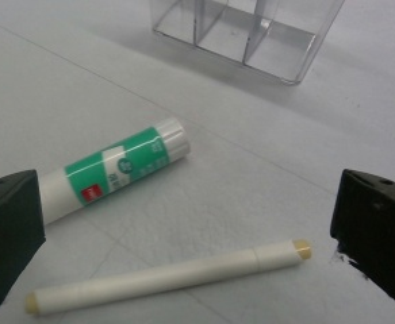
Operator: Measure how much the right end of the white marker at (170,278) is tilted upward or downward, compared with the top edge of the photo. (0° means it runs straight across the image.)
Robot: 11 degrees upward.
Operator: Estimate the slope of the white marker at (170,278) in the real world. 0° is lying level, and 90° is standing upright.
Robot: 1 degree.
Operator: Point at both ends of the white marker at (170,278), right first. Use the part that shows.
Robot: (311,249) and (25,307)
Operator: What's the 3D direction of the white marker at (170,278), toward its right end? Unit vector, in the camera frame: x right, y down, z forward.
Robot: (0.97, -0.19, 0.14)
